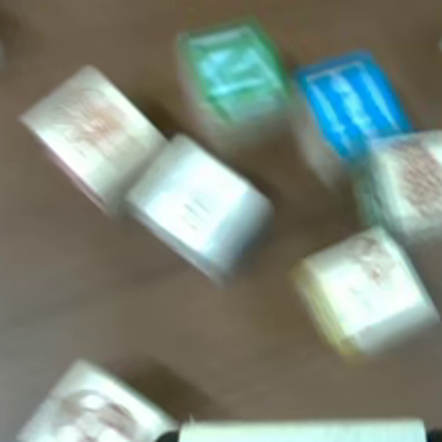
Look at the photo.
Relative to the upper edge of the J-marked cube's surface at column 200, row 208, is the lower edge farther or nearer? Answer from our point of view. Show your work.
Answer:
Normal (right, down, forward): (0.04, -0.25, -0.97)
Result: nearer
